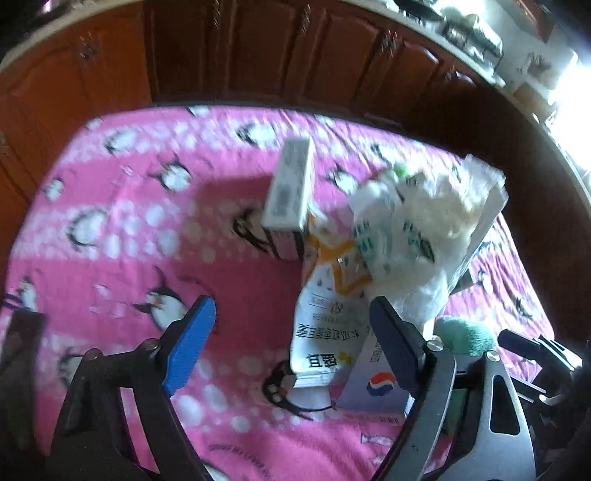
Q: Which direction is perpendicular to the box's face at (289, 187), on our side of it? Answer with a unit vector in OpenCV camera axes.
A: [-0.11, -0.49, -0.87]
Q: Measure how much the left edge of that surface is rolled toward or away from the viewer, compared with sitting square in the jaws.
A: 7° away
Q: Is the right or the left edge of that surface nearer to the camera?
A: right
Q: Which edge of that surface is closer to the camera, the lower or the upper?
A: lower
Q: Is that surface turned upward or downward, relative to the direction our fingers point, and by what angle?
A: 44° up
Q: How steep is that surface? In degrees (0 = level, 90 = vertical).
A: 19°
